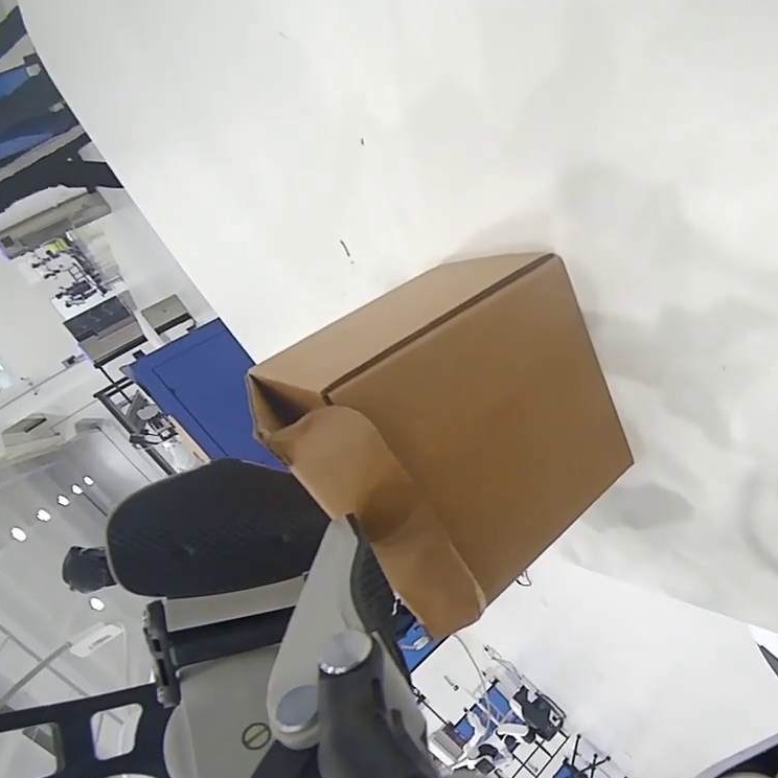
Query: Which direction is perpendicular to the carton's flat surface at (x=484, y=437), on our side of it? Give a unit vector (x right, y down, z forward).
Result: (0.33, 0.03, -0.94)
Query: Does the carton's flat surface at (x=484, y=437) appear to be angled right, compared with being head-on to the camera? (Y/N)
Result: Y
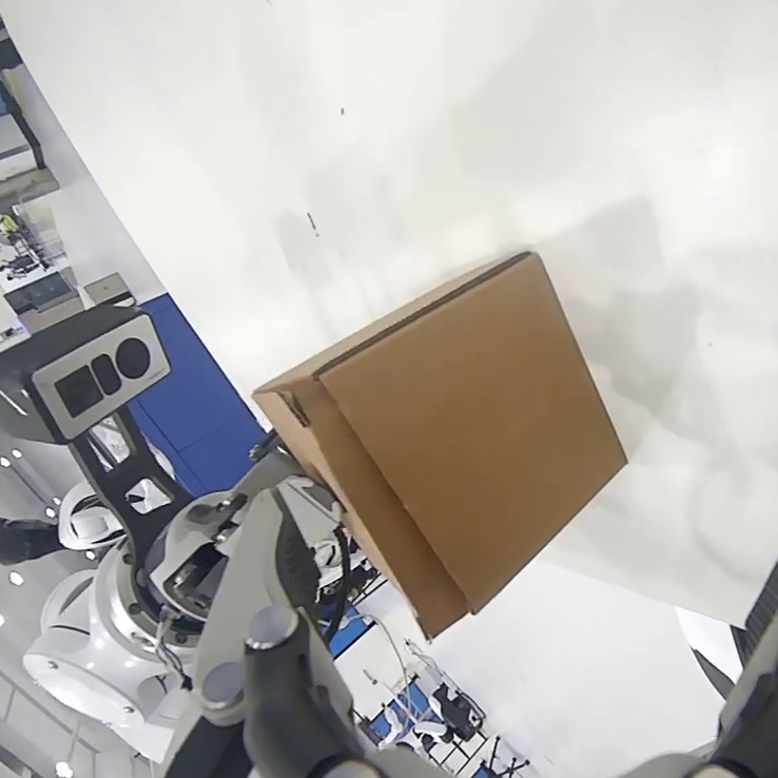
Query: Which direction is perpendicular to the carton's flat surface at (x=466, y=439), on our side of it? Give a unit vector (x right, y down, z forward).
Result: (0.33, -0.04, -0.94)
